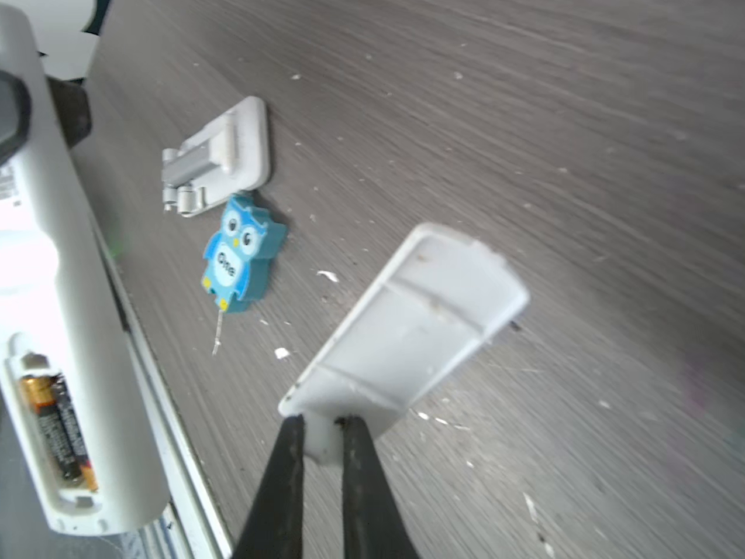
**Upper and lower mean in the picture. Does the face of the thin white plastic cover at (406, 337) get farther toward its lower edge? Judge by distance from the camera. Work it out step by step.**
Normal (right, down, forward): x=-0.06, y=0.55, z=-0.83
Result: Yes.

